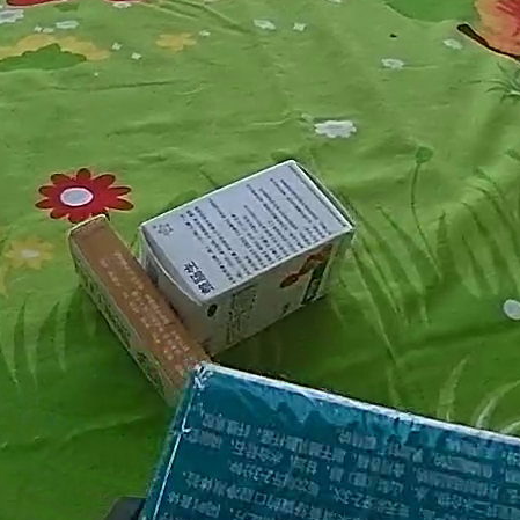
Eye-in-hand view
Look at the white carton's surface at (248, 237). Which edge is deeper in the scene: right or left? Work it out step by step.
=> Normal (right, down, forward): x=0.14, y=-0.60, z=-0.78
Result: The right edge
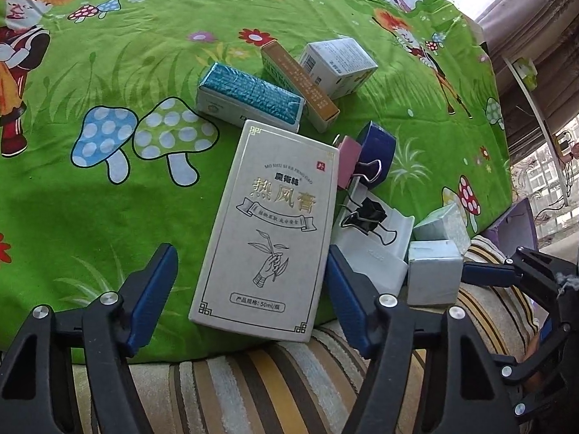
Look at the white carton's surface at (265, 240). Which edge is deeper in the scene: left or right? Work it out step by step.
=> Normal (right, down, forward): x=0.36, y=-0.22, z=-0.91
Result: The right edge
